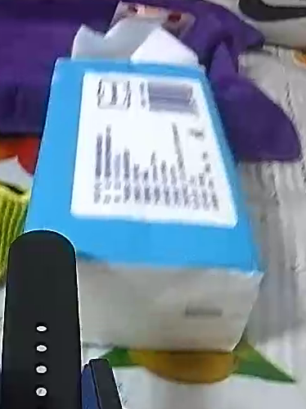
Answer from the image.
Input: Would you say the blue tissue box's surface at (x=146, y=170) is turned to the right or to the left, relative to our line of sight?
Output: Right.
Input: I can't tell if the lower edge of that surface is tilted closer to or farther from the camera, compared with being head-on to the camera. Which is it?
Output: Closer.
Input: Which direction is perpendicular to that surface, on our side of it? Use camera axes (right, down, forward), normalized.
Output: x=0.11, y=-0.73, z=-0.67
